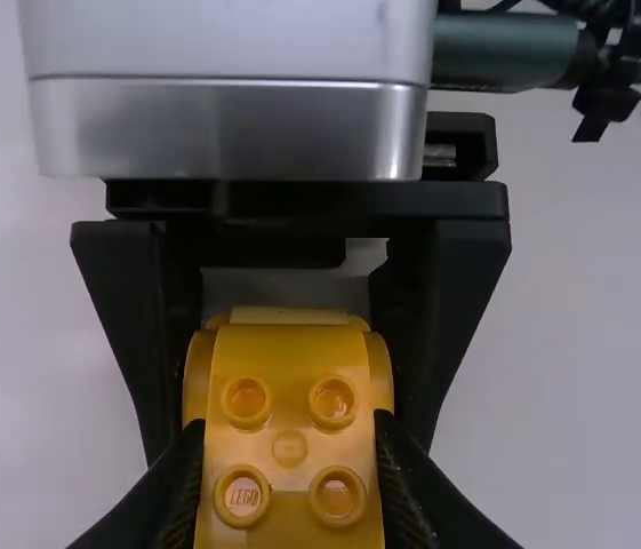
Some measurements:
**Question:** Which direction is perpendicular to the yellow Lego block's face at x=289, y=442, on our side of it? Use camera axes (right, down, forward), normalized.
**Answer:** x=0.08, y=-0.50, z=-0.86

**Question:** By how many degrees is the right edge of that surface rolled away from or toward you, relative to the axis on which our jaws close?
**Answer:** away by 1 deg

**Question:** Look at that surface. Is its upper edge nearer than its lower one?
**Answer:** no

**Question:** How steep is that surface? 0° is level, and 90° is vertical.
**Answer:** 2 deg

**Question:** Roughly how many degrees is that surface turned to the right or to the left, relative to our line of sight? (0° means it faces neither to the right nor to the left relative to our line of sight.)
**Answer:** right by 1 deg

